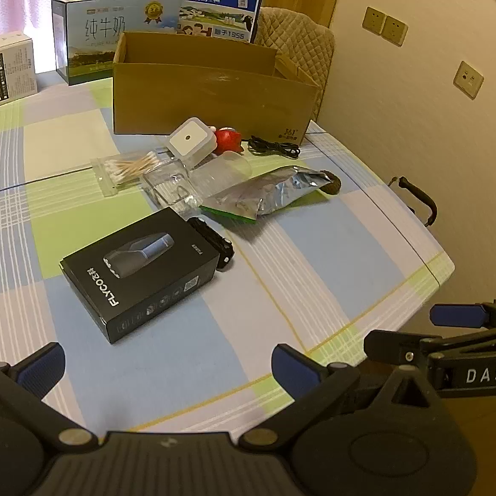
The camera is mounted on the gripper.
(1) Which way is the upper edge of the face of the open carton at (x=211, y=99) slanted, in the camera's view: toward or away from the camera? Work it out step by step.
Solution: Normal (right, down, forward): [0.21, 0.80, -0.56]
Result: Toward
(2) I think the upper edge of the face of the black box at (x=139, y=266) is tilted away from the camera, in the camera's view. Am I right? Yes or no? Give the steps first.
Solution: Normal (right, down, forward): [0.29, -0.63, -0.72]
Result: Yes
